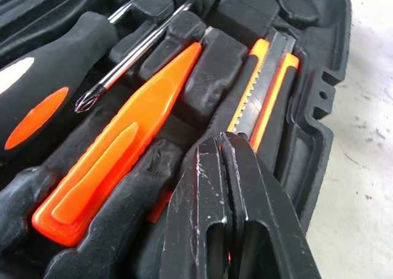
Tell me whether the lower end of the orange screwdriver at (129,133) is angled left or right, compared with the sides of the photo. Left.
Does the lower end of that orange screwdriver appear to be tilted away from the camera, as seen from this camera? Nope.
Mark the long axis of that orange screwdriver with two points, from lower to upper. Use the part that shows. (48,237) and (199,43)
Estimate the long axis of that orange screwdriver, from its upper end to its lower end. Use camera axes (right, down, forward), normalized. (-0.47, 0.78, -0.42)
